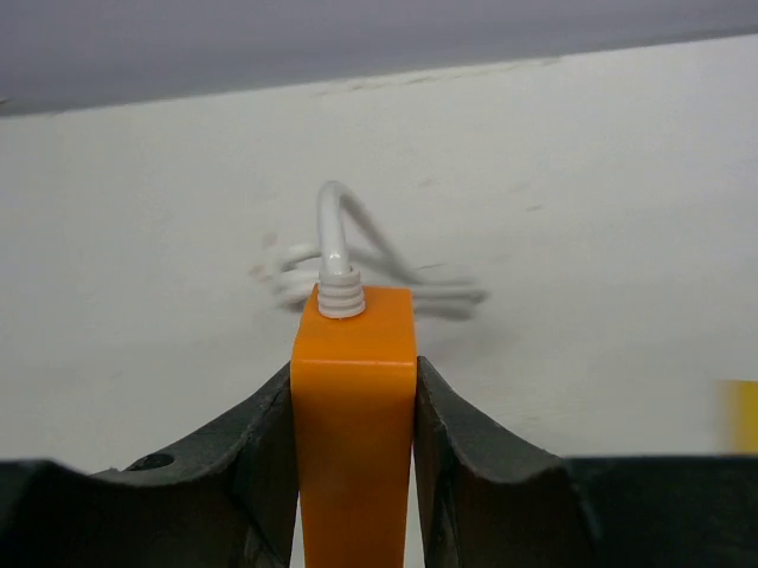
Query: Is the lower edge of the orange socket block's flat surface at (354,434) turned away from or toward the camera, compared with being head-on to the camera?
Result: away
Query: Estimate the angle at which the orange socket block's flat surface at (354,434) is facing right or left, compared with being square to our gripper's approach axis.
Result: 0°
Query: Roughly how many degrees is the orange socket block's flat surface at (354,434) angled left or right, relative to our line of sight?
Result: 3° left
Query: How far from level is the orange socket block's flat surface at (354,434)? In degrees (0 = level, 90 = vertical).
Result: 49°
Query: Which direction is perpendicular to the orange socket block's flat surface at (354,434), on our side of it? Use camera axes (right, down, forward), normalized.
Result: x=0.00, y=0.39, z=-0.92
